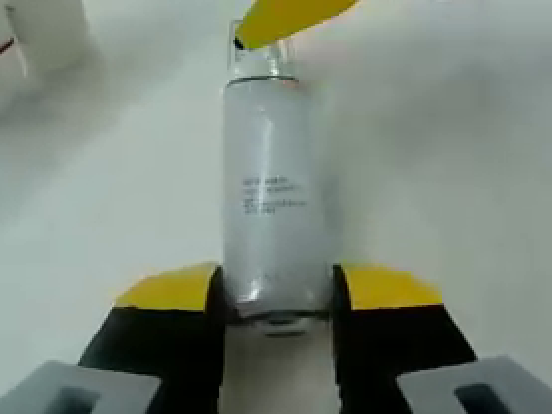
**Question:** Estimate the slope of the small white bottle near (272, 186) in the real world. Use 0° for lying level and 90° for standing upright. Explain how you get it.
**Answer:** Ends: upper (265, 43); lower (279, 329)
Axis, lower to upper (right, down, forward): [-0.05, -0.89, 0.45]
Up: [0.01, -0.58, -0.82]
Result: 8°

